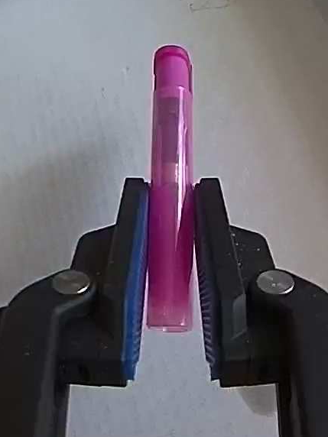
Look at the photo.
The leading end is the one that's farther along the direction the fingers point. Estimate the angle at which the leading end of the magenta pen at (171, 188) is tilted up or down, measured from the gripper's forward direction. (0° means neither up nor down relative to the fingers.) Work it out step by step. Ends: upper (174, 46); lower (168, 330)
Axis, lower to upper (right, down, forward): (0.02, -0.95, 0.32)
Fingers: (0.00, -0.54, 0.84)
Result: 39° up
